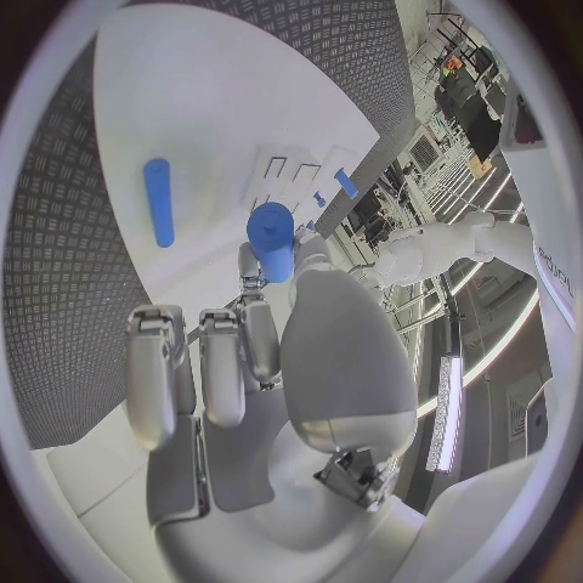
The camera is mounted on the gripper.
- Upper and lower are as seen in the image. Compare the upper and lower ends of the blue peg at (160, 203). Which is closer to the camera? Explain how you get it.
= Ends: upper (156, 158); lower (167, 247)
Axis, lower to upper (right, down, forward): (0.43, -0.46, -0.77)
Result: Upper.
